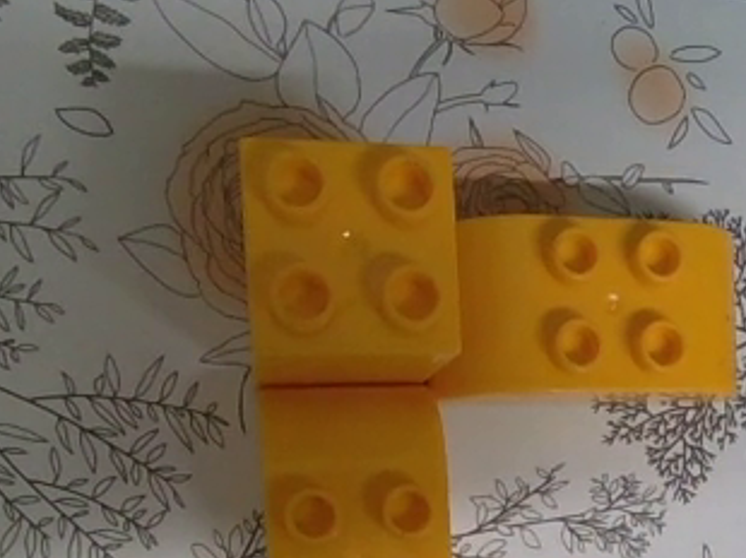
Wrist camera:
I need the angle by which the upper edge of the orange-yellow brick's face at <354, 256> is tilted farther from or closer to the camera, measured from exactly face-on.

13 degrees farther.

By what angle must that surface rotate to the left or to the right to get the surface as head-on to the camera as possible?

Turn it 7 degrees left.

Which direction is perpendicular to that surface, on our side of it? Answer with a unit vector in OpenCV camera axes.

(0.13, -0.20, -0.97)

